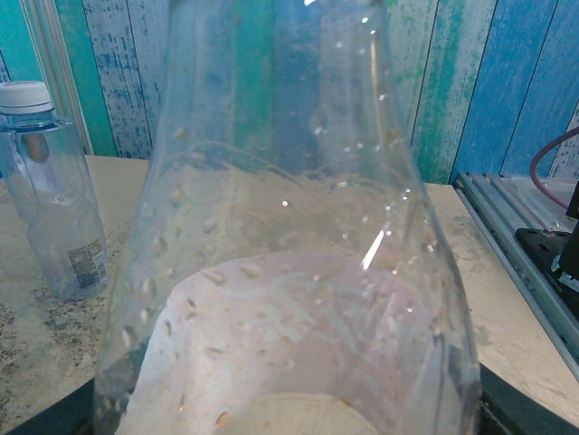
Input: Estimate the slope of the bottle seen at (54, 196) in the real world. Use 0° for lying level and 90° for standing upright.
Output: 83 degrees
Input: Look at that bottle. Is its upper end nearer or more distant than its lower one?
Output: Nearer
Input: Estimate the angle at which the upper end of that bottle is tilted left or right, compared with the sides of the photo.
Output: Left by 16 degrees
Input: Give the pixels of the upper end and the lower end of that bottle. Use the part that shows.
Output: (21, 81) and (83, 299)
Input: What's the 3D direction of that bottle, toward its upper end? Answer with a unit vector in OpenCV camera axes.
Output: x=-0.01, y=-0.92, z=-0.39
